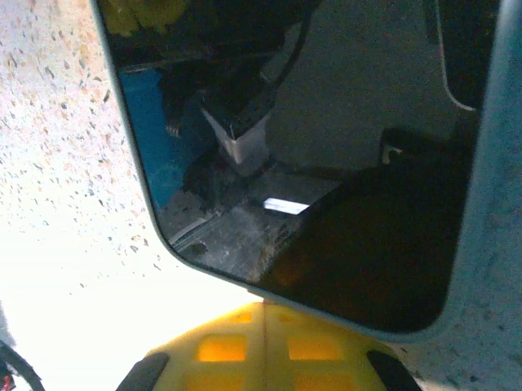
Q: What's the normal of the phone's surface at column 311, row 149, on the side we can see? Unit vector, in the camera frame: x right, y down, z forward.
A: [-0.54, 0.31, -0.79]
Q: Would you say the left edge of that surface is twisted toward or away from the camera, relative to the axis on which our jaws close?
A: Away.
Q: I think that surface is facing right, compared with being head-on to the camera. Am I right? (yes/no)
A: No.
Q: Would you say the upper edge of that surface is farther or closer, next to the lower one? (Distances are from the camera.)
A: Closer.
